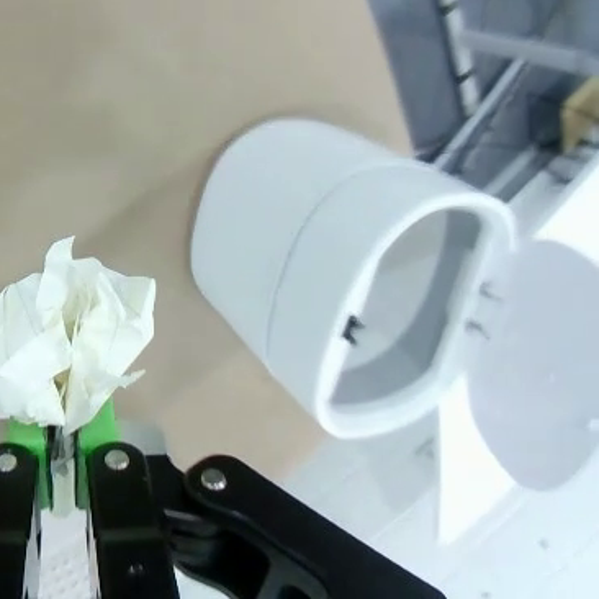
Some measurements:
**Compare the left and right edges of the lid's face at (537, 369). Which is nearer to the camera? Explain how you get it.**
Normal (right, down, forward): [-0.91, -0.10, -0.39]
Result: The right edge.

